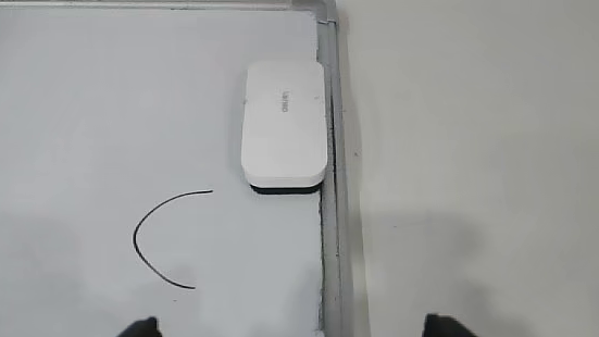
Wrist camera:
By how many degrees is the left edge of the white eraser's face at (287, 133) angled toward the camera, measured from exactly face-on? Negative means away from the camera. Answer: -1
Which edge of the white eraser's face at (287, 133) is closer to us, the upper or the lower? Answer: Lower.
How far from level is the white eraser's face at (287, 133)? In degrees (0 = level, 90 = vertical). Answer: 3 deg.
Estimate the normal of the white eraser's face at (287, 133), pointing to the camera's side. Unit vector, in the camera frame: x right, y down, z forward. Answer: [0.00, -0.66, -0.75]
